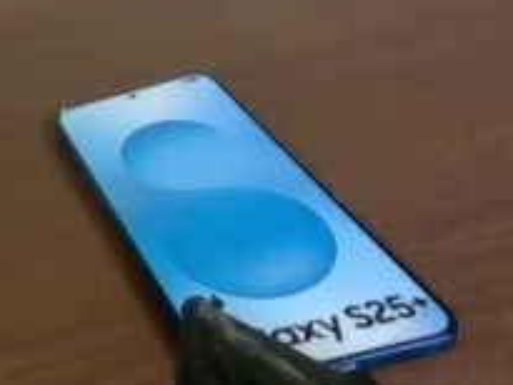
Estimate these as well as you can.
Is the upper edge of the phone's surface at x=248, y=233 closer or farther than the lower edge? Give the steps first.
Normal (right, down, forward): [0.01, -0.74, -0.67]
Result: farther
